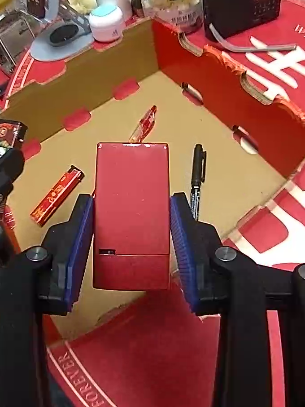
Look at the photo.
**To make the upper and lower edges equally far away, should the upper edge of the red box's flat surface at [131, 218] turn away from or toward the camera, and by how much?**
Turn it toward the camera by 5°.

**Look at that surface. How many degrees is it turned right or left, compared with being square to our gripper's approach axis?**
0°.

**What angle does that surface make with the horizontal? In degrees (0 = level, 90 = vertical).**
18°.

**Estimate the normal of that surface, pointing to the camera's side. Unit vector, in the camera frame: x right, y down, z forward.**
x=0.08, y=-0.13, z=-0.99

